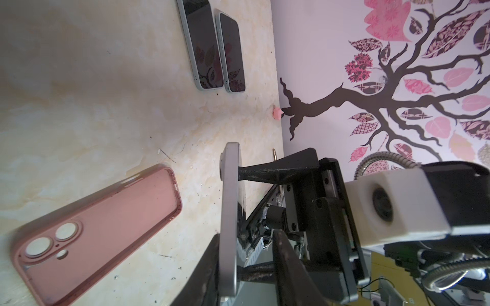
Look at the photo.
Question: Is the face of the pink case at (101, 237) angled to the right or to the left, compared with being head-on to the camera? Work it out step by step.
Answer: Normal (right, down, forward): (0.85, 0.02, -0.52)
Result: right

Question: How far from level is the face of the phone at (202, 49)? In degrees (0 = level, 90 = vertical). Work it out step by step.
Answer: Normal (right, down, forward): (0.86, 0.02, -0.51)
Up: (0.86, 0.02, -0.51)
Result: 0°

